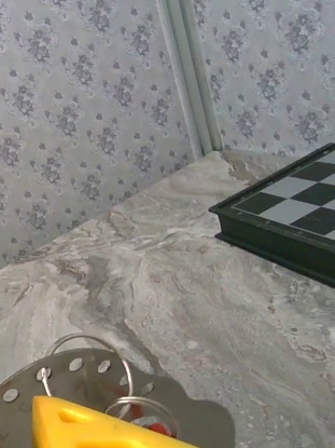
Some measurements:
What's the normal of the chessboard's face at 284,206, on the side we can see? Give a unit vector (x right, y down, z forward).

x=-0.24, y=-0.85, z=-0.47

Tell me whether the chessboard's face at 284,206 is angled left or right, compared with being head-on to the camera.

Left.

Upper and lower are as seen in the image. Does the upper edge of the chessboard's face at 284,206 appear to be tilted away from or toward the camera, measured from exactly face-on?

Away from the camera.

